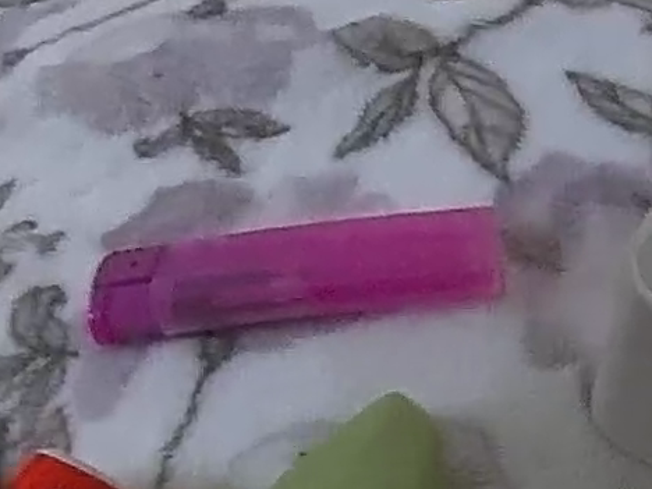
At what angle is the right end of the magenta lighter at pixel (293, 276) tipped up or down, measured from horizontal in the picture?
7° up.
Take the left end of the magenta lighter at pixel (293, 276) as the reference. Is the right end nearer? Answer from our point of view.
Yep.
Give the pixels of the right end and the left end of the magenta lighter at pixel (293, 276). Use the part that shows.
(504, 256) and (83, 306)
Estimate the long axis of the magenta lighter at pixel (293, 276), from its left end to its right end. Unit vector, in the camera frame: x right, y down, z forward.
[0.99, -0.10, -0.13]
